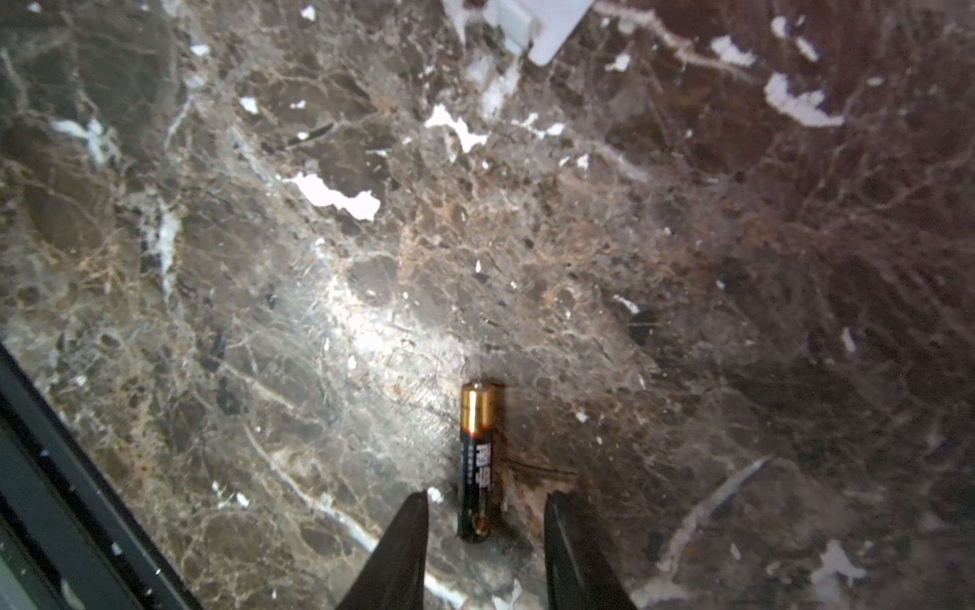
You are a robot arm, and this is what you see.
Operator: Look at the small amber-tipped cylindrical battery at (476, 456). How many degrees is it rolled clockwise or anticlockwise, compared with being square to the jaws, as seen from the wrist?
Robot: Clockwise by 2 deg
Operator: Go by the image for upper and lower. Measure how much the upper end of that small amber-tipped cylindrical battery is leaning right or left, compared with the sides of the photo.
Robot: Right by 1 deg
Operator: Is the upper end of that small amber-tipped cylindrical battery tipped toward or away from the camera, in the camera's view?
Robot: Toward the camera
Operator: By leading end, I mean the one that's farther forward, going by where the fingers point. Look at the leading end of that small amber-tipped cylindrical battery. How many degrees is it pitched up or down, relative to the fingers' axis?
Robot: Up by 72 deg
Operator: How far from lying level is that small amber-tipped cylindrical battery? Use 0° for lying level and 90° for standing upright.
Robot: 5 deg
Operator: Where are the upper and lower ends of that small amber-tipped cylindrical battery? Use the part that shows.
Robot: (478, 381) and (474, 542)
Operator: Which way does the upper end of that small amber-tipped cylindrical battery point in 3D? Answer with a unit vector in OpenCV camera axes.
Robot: [0.03, -0.99, -0.12]
